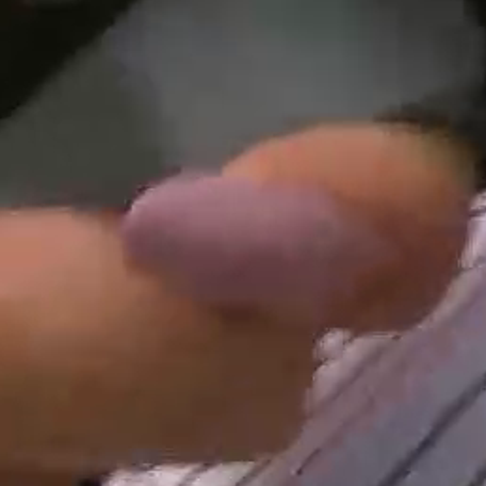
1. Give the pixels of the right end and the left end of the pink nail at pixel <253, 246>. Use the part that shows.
<385, 273> and <123, 219>
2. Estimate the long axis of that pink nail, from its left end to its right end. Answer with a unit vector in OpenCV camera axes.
x=0.98, y=0.20, z=0.10
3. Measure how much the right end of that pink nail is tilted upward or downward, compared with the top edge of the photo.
12° down
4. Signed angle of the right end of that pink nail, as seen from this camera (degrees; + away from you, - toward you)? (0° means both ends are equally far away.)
6
